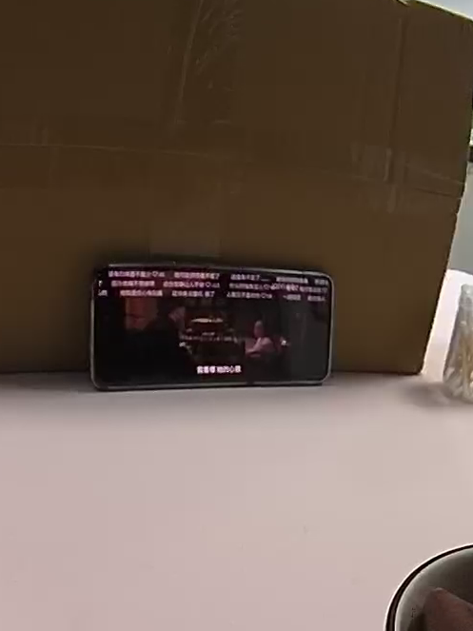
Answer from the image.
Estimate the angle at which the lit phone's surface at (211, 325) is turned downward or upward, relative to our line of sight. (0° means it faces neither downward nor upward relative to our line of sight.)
Down by 2 degrees.

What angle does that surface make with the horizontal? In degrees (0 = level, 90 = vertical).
76 degrees.

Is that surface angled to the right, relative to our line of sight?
Yes.

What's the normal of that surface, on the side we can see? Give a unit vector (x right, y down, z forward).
(0.40, 0.02, -0.92)

